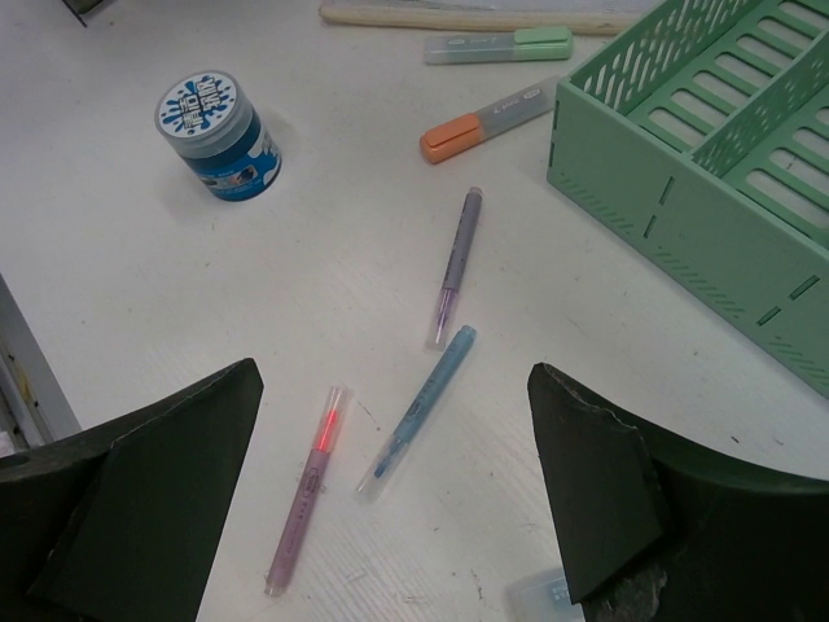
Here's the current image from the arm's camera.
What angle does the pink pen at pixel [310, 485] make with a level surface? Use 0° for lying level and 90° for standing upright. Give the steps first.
Ends: lower [273, 596]; upper [342, 387]
Axis, upper to lower (right, down, forward): x=-0.27, y=0.90, z=-0.35
Up: x=-0.16, y=-0.39, z=-0.91
Result: 1 degree
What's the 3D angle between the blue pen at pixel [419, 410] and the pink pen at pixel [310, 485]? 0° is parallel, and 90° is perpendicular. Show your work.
Ends: upper [472, 327]; lower [363, 496]
Axis, lower to upper (right, down, forward): x=0.55, y=-0.81, z=0.22
Other ends: upper [342, 387]; lower [273, 596]
Other axis, lower to upper: x=0.27, y=-0.90, z=0.35
Result: 18 degrees
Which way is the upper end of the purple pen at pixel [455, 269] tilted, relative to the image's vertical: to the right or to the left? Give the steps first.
Ends: upper [477, 188]; lower [434, 348]
Result: Right
